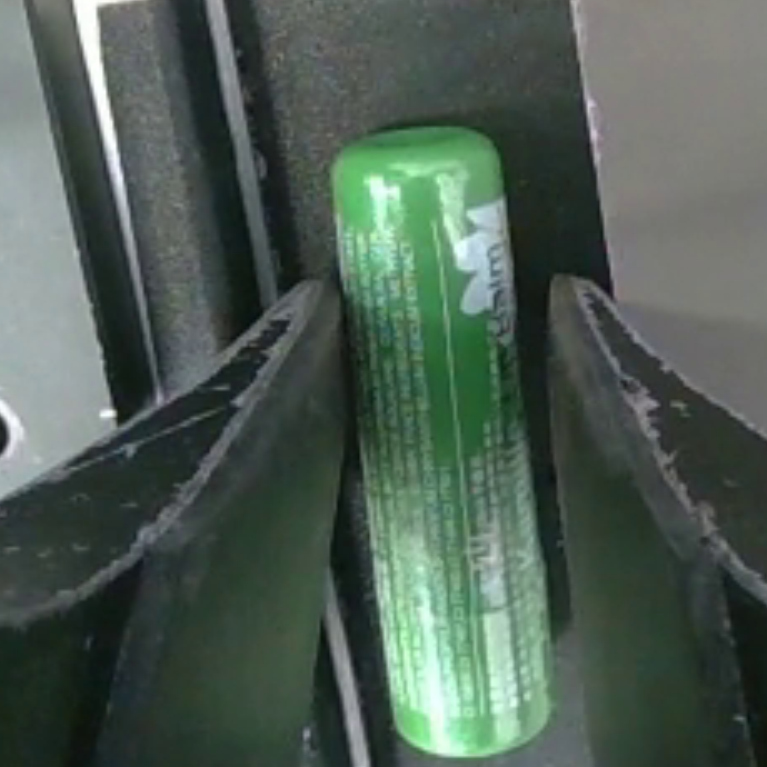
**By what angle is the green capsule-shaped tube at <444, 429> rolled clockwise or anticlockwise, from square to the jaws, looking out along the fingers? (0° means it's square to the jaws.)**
anticlockwise by 7 degrees

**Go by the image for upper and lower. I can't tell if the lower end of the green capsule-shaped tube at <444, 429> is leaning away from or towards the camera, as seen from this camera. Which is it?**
away

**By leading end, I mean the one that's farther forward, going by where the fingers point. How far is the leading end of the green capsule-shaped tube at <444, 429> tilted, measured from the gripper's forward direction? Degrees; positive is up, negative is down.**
48

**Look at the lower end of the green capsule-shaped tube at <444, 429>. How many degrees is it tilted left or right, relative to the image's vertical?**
right by 5 degrees

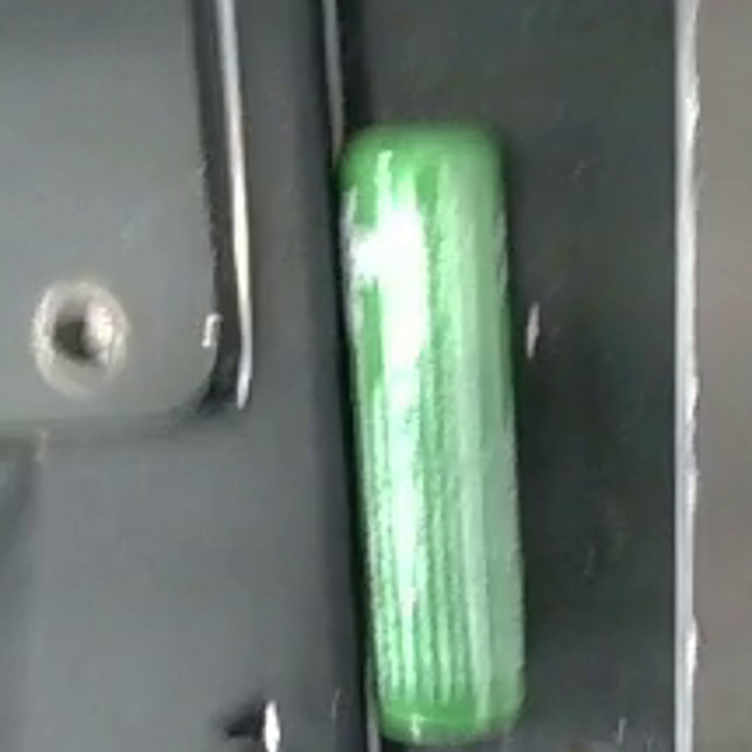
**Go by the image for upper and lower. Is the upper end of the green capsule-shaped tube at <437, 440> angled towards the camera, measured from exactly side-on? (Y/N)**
Y

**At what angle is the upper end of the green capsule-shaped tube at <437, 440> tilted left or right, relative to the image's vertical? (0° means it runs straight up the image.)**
left by 3 degrees

